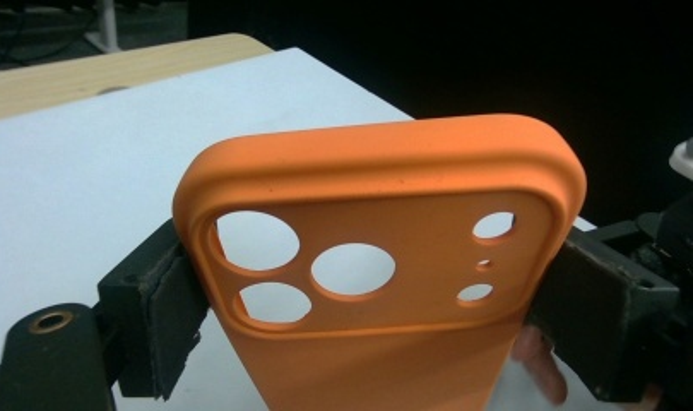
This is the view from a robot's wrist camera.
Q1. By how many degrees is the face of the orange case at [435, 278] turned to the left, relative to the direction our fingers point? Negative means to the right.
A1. 0

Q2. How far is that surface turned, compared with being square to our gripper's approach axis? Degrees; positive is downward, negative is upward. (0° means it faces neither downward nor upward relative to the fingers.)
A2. 20

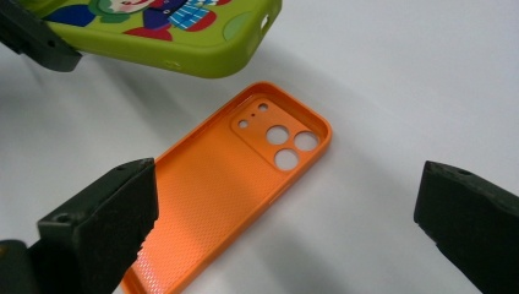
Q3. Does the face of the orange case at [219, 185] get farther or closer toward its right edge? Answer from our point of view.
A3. closer

